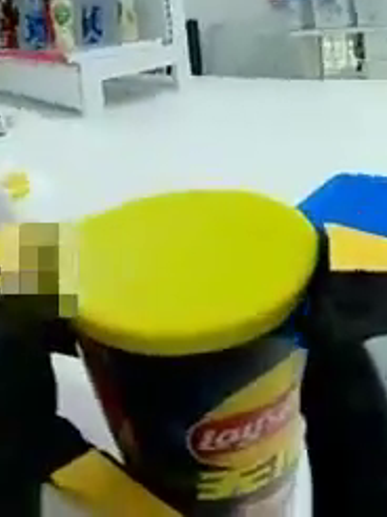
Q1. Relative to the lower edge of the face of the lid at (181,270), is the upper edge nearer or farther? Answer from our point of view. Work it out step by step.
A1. Normal (right, down, forward): x=-0.01, y=-0.77, z=-0.64
Result: farther

